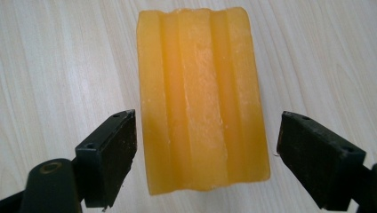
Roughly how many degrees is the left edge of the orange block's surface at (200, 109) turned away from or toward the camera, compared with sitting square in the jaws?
Toward by 2 degrees
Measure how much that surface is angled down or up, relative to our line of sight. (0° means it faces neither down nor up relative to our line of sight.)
Up by 5 degrees
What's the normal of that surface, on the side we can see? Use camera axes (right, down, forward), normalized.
x=0.05, y=-0.10, z=-0.99
